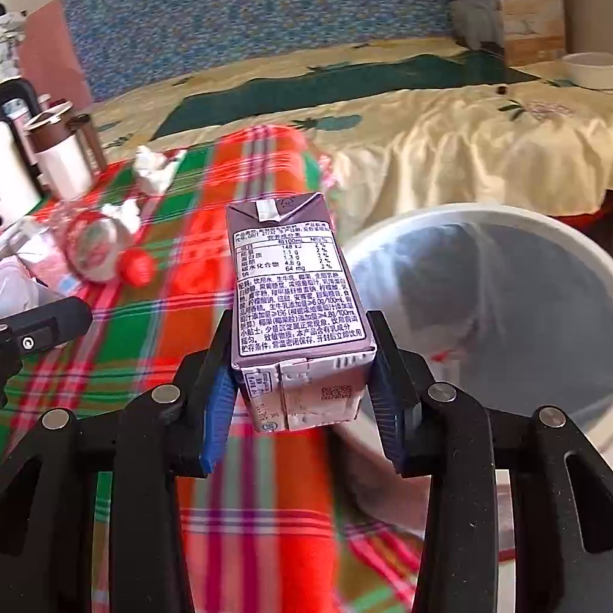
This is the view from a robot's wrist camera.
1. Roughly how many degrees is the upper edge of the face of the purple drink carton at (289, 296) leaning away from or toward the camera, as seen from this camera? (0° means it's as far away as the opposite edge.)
35° away
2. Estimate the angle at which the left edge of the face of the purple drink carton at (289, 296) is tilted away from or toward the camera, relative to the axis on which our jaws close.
0°
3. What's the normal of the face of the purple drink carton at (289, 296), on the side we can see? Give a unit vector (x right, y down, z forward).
(0.01, -0.55, -0.83)
